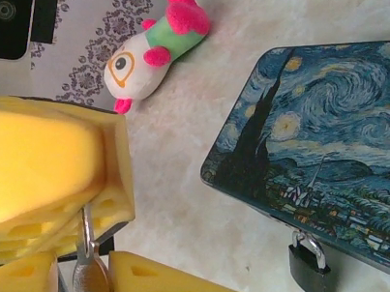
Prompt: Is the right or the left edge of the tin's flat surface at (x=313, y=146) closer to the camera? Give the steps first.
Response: Normal (right, down, forward): x=-0.68, y=-0.44, z=-0.59
Result: right

